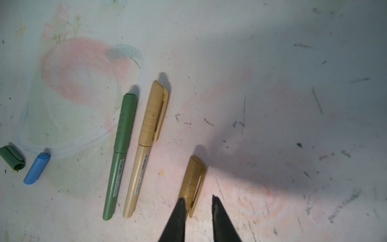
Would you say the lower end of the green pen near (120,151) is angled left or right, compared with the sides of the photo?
Left

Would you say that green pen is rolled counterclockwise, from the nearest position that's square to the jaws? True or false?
False

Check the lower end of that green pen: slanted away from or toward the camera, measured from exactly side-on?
Away

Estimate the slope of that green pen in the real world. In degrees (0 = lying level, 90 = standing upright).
0°

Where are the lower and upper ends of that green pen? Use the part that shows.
(106,220) and (131,93)

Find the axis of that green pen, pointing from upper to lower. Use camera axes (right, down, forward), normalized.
x=-0.28, y=0.95, z=0.11

